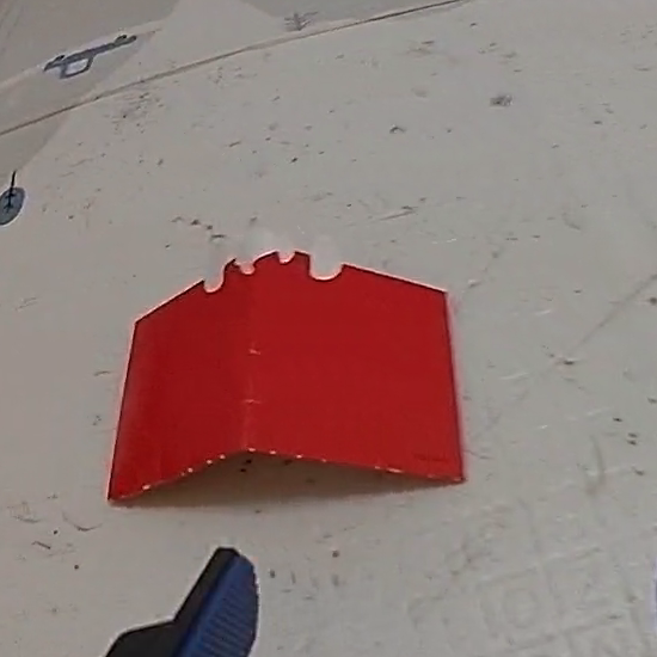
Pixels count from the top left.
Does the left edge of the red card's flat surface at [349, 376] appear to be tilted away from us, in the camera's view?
no

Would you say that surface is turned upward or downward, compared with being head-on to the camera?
up

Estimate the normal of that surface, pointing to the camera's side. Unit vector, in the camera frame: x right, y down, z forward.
(0.34, -0.52, -0.78)

